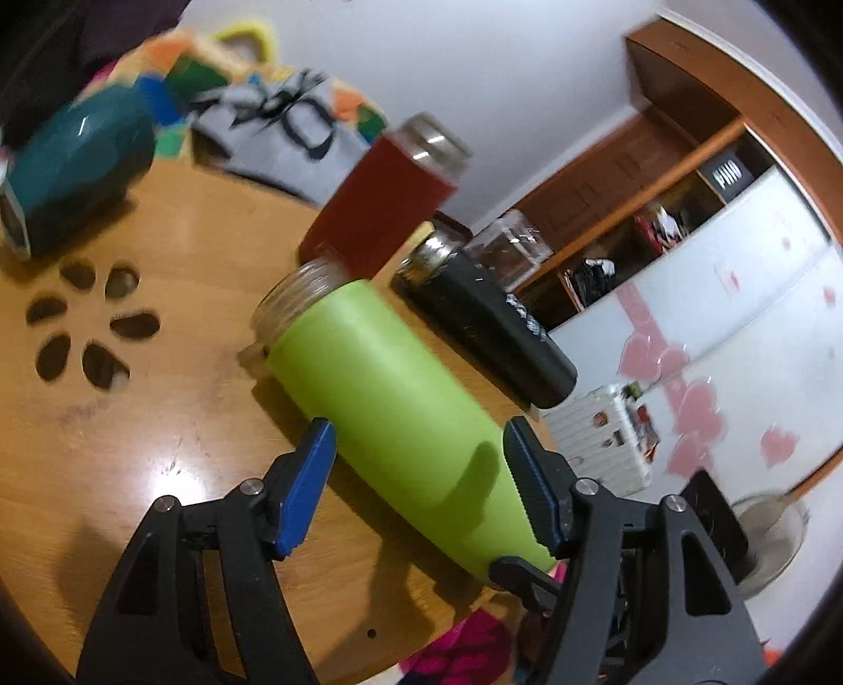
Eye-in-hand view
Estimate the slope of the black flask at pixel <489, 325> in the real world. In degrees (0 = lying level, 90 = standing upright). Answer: 1 deg
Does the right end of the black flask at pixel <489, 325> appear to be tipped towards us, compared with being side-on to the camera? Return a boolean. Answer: False
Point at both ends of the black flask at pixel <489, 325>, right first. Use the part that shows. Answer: <563, 401> and <411, 252>
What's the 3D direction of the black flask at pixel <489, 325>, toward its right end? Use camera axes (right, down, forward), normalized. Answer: [0.73, 0.61, 0.31]
